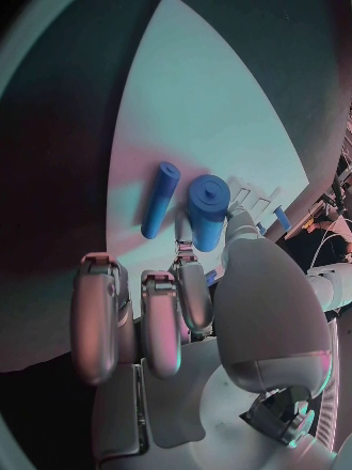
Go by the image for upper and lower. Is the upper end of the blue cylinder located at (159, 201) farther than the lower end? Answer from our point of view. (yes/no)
no
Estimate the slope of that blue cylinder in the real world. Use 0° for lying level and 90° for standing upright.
1 degree
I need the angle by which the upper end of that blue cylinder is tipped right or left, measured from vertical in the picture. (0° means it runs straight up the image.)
19 degrees right
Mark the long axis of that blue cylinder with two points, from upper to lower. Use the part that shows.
(172, 165) and (147, 238)
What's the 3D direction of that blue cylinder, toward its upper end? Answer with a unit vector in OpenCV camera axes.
(0.38, -0.64, -0.67)
